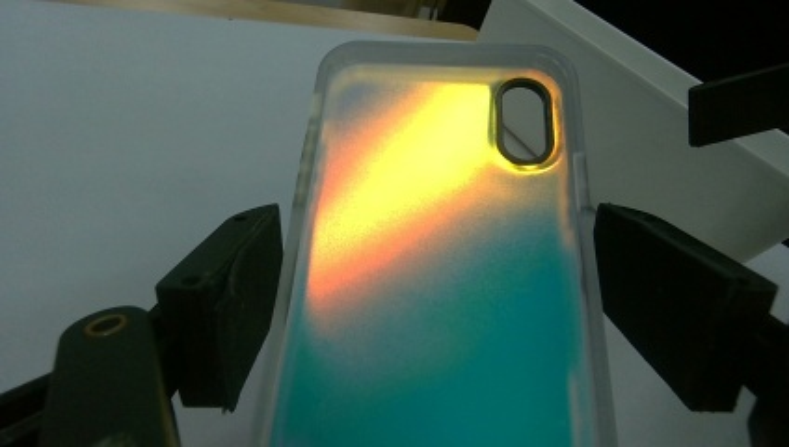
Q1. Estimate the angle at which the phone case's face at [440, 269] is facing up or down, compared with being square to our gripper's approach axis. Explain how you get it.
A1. Normal (right, down, forward): (-0.09, -0.32, -0.94)
Fingers: (0.00, -0.30, 0.95)
Result: 36° up

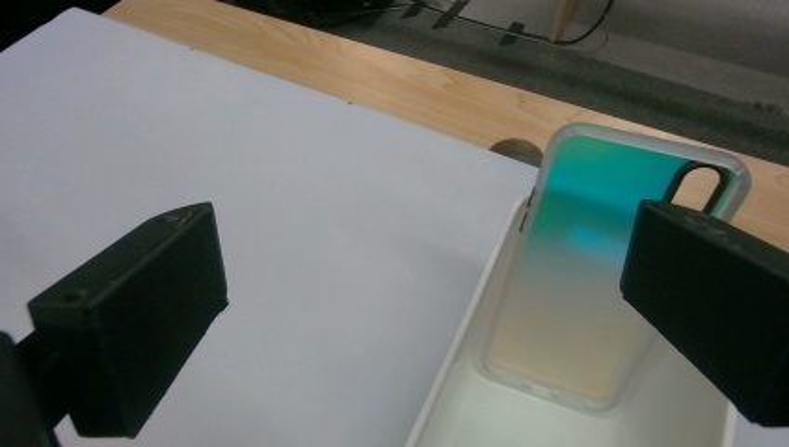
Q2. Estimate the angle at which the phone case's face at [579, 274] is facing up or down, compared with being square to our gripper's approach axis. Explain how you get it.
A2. Normal (right, down, forward): (-0.35, 0.43, -0.83)
Fingers: (-0.01, -0.31, 0.95)
Result: 10° down

